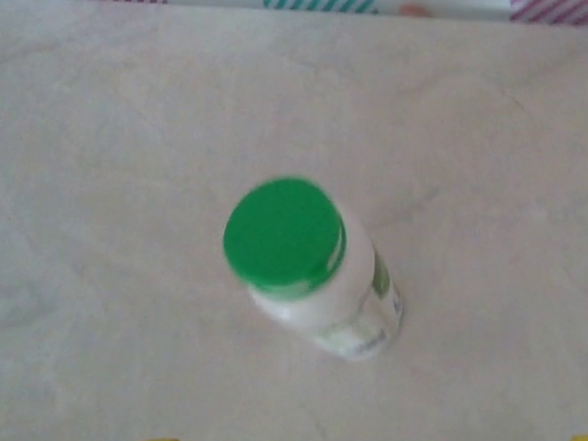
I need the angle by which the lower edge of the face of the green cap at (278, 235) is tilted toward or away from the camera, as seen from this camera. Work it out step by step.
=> Normal (right, down, forward): [-0.33, -0.37, -0.87]
Result: toward by 22 degrees
